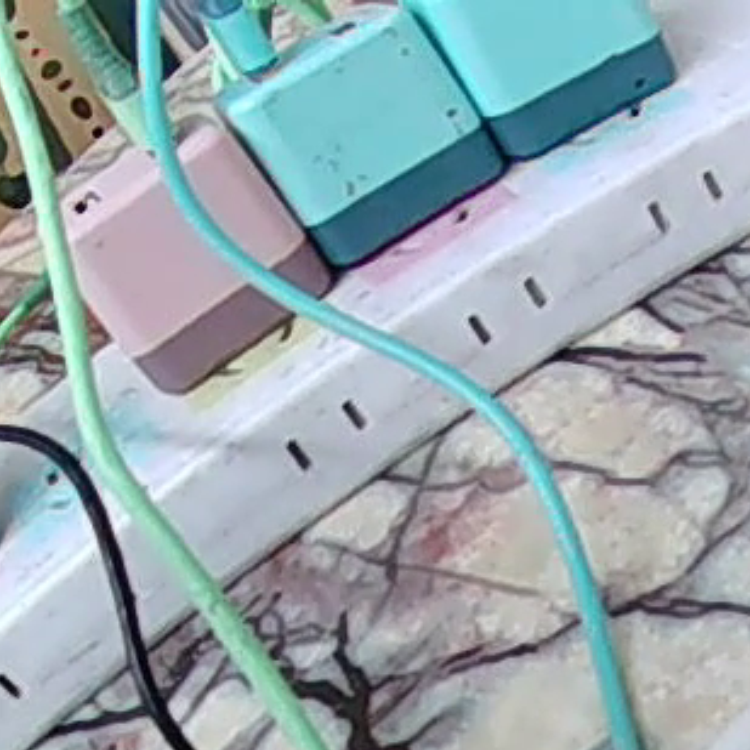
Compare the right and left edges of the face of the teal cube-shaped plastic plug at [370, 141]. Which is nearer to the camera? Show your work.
Normal (right, down, forward): [0.32, 0.27, -0.91]
Result: left
